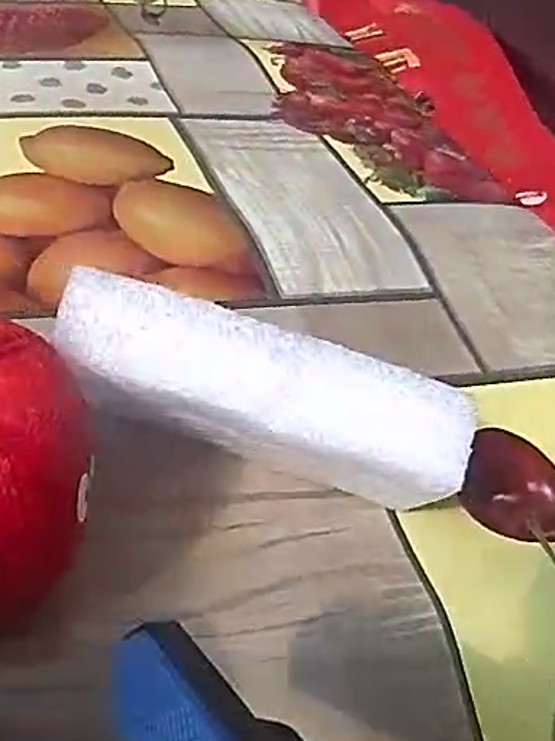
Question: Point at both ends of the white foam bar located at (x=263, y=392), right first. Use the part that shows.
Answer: (x=465, y=479) and (x=54, y=311)

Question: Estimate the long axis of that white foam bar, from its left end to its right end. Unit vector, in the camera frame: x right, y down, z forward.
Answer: x=0.93, y=0.35, z=0.14

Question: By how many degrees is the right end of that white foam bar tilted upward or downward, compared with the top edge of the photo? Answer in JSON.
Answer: {"direction": "down", "degrees": 22}

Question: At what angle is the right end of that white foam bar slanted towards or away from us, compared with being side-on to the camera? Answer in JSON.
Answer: {"direction": "away", "degrees": 8}

